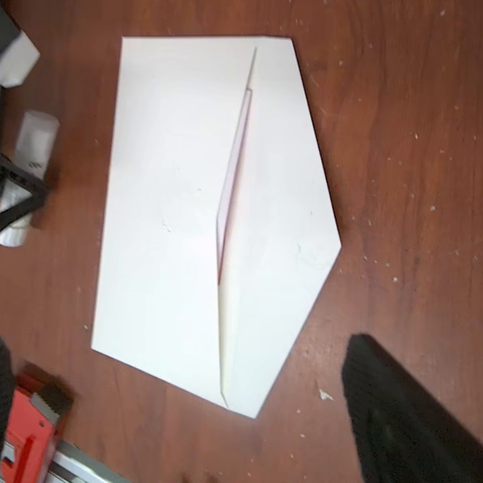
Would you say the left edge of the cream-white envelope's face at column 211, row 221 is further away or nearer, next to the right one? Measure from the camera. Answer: further away
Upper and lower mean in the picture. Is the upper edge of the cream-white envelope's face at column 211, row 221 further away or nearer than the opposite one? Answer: nearer
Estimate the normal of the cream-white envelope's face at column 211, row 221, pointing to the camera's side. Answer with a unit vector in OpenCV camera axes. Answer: x=-0.32, y=0.18, z=-0.93
